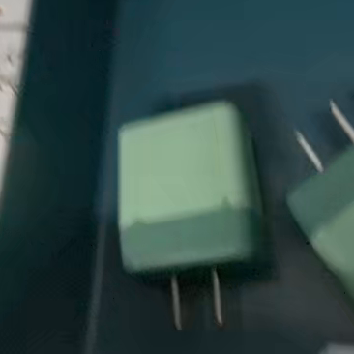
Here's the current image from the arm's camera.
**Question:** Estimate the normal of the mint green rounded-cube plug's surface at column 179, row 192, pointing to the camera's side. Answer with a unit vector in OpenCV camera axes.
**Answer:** [-0.33, -0.30, -0.90]

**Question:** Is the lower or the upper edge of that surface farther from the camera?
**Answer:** Upper.

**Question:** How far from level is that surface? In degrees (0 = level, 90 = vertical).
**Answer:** 2°.

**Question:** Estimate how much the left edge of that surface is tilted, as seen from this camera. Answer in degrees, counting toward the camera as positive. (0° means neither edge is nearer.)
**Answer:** -20

